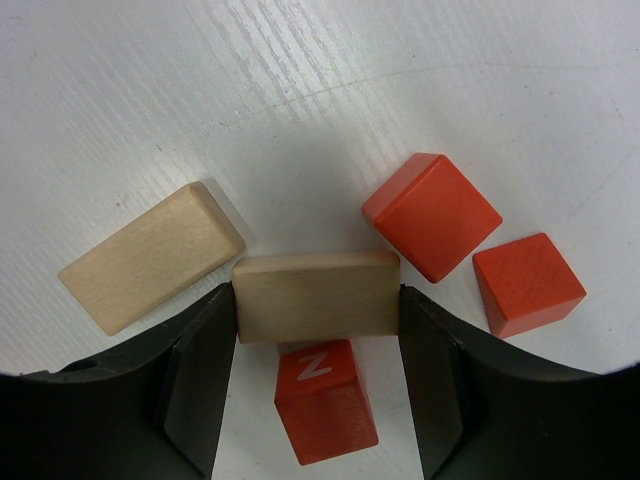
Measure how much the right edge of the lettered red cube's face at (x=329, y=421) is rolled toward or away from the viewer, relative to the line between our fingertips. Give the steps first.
Normal (right, down, forward): x=0.04, y=0.21, z=-0.98
Line between the fingertips: x=1.00, y=-0.01, z=-0.01
Result: 3 degrees away from the viewer

